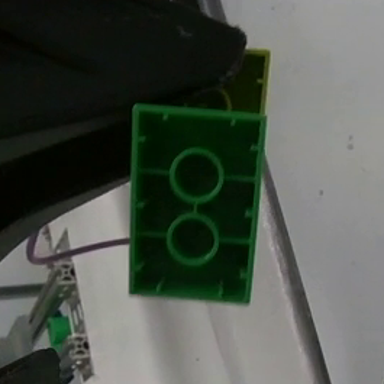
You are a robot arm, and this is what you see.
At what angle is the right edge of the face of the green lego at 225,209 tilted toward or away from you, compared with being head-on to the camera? 1° toward
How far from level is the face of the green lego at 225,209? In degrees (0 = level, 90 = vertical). 59°
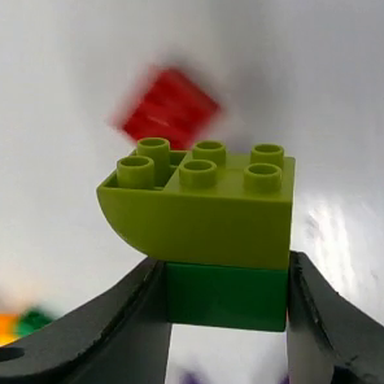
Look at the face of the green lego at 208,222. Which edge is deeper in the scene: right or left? left
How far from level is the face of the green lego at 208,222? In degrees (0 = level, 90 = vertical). 12°
